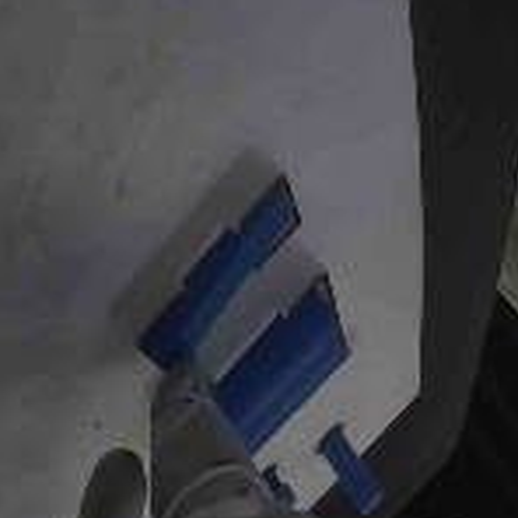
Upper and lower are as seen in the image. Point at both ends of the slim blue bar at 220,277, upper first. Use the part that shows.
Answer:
294,192 and 151,363
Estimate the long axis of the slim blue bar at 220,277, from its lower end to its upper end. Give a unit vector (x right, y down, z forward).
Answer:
[0.73, -0.68, 0.07]
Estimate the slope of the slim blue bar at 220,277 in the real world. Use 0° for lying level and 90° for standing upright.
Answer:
3 degrees
